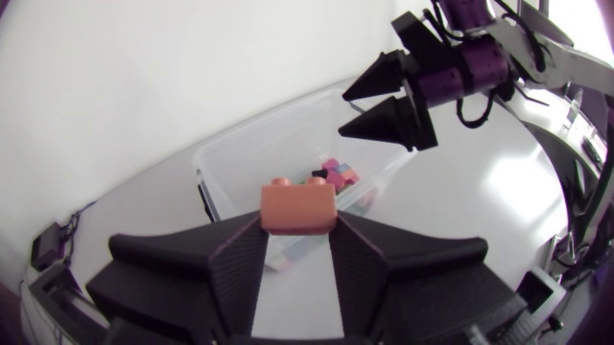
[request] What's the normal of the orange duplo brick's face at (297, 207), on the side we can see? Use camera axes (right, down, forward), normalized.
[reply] x=0.01, y=-0.20, z=-0.98
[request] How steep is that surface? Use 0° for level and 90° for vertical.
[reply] 29 deg
